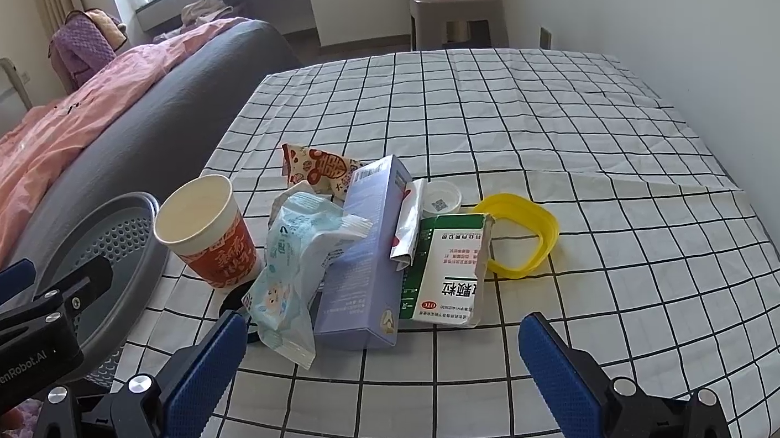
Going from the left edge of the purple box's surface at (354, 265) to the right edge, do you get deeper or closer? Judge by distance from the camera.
Closer
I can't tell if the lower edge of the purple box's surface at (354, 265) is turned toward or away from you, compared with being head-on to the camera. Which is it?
Toward me
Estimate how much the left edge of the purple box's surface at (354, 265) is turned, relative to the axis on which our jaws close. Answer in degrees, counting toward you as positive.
-33
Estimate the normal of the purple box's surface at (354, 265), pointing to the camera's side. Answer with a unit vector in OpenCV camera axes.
x=-0.53, y=-0.58, z=-0.62
